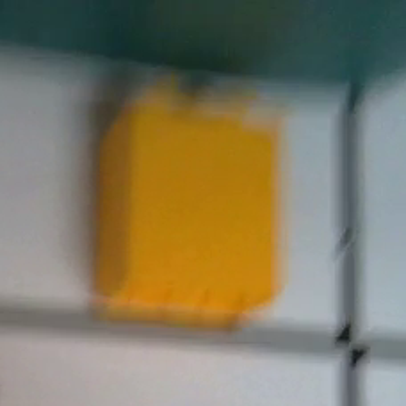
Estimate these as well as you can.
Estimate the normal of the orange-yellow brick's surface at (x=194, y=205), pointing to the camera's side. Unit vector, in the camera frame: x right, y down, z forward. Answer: (0.47, -0.35, -0.81)
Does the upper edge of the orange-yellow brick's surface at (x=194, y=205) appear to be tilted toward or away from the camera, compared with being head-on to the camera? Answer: away
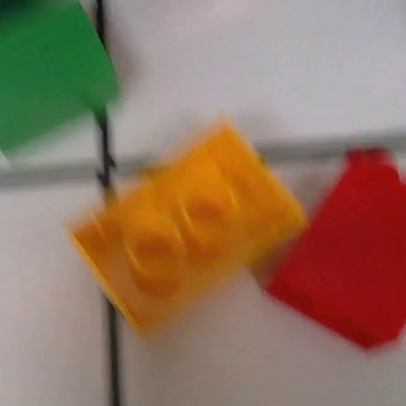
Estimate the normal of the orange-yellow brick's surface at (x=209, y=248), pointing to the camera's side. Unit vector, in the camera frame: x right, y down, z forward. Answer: (0.06, -0.35, -0.93)
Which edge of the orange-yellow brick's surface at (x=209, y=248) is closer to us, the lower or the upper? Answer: lower
